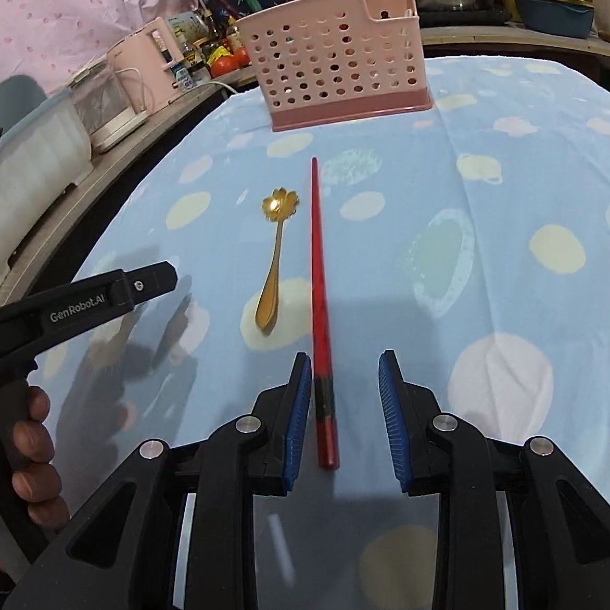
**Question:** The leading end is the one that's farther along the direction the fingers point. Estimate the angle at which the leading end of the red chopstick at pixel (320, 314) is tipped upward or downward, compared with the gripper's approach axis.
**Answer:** Up by 33°.

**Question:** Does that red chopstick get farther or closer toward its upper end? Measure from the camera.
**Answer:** Farther.

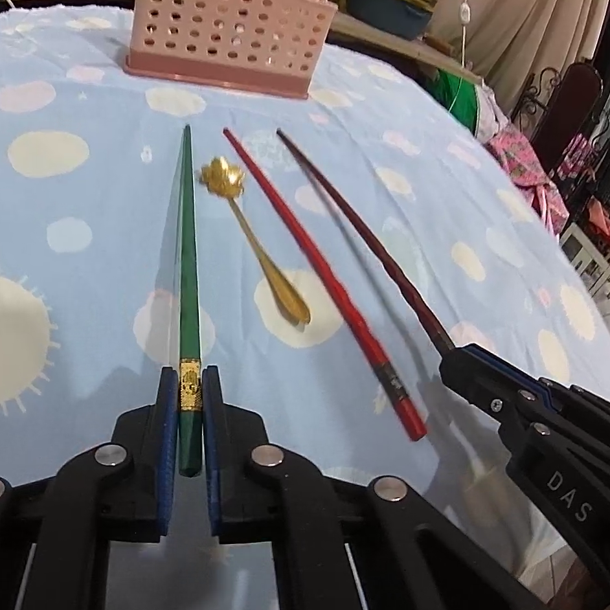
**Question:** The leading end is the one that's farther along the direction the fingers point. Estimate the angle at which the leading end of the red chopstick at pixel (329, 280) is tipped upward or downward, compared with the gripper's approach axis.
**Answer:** Up by 37°.

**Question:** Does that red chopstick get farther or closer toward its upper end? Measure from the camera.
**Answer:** Farther.

